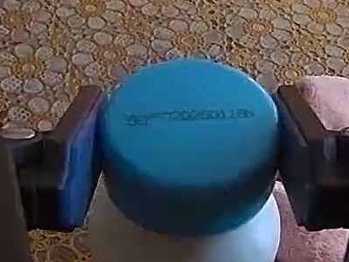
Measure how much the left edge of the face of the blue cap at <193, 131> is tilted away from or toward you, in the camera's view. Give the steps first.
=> Normal (right, down, forward): [0.01, -0.63, -0.78]
Result: 2 degrees toward
